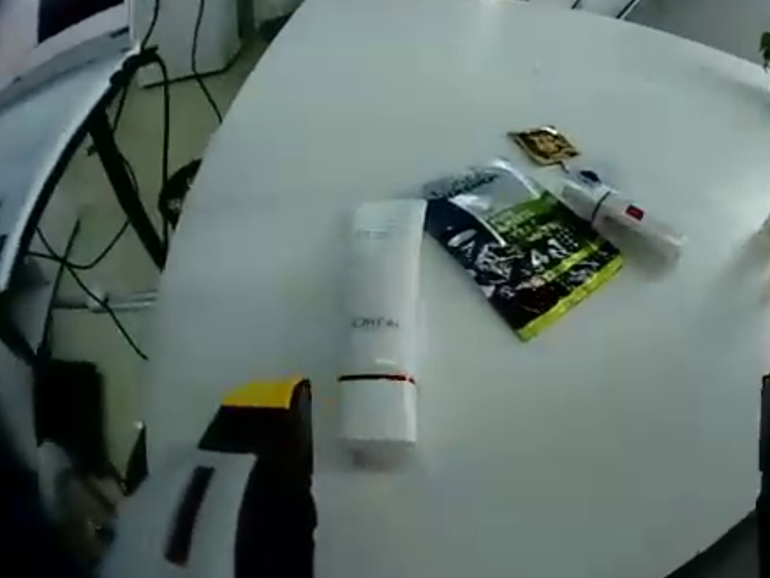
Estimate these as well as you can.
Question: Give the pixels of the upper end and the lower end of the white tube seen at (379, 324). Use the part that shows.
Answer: (389, 194) and (382, 453)

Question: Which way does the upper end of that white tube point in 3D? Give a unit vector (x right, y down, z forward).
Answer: [0.05, -0.74, 0.67]

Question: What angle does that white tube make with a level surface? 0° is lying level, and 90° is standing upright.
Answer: 8 degrees

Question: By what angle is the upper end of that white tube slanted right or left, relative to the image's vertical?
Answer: right by 2 degrees

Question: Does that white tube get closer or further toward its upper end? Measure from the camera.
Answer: further

